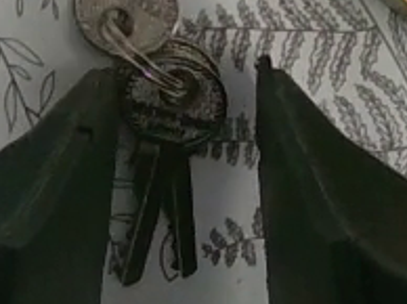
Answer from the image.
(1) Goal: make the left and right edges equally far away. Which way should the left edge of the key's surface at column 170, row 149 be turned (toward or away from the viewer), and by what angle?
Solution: Turn it away from the viewer by 4°.
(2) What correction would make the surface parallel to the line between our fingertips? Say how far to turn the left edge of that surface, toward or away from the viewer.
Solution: Turn it away from the viewer by 6°.
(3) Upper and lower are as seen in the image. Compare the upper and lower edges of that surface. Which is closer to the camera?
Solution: Upper.
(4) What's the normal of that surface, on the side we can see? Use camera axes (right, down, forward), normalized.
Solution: (0.11, 0.23, -0.97)
